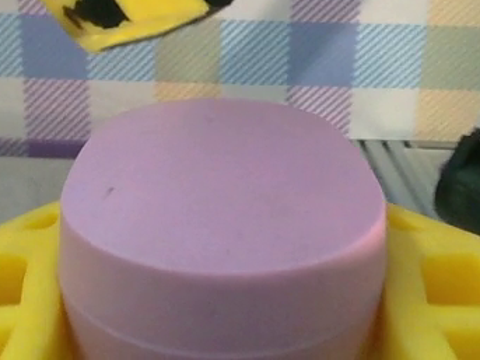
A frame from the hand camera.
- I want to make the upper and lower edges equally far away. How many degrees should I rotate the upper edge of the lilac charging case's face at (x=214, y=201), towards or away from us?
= Turn it towards us by 63 degrees.
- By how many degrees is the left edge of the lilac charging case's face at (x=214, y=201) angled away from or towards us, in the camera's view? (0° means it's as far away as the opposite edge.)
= 0 degrees.
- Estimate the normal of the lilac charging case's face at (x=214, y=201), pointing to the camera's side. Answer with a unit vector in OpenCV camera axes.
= (0.01, -0.91, -0.42)
